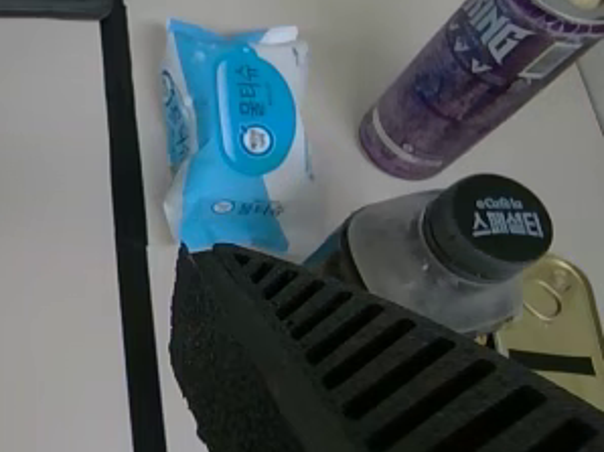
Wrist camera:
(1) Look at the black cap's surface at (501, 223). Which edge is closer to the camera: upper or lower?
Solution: lower
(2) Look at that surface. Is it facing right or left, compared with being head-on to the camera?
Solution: right
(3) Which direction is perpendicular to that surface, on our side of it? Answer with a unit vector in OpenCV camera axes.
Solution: (0.35, -0.39, -0.85)
